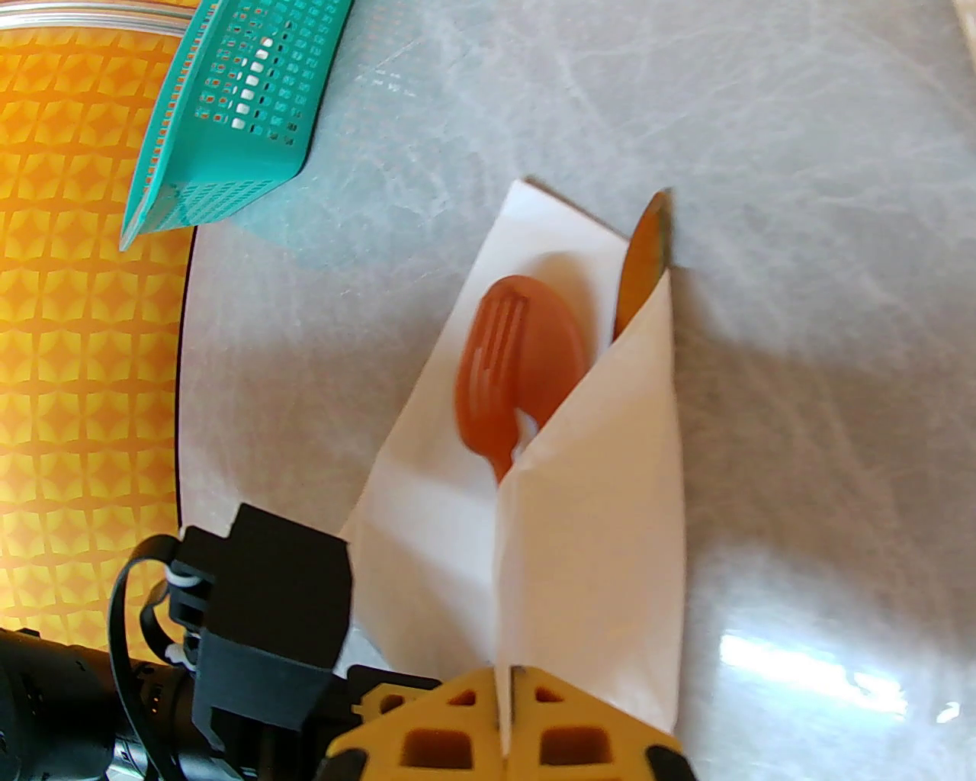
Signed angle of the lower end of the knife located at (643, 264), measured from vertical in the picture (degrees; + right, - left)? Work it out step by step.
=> Ends: lower (617, 340); upper (666, 188)
Result: -18
